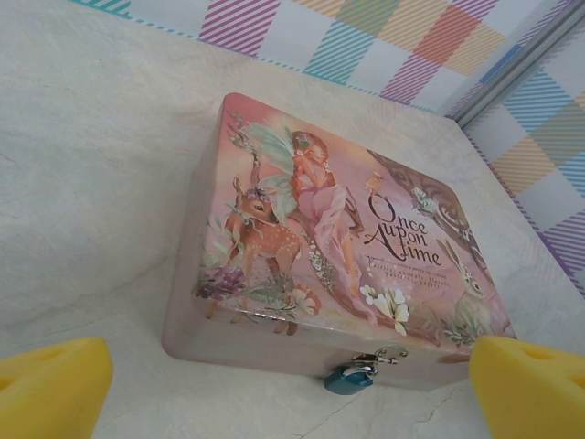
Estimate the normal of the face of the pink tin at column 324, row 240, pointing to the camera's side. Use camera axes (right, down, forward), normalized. [0.48, -0.55, -0.68]
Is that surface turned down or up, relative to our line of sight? up
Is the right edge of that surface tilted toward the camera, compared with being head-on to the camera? nope
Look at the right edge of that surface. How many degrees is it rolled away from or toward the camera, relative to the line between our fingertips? 29 degrees away
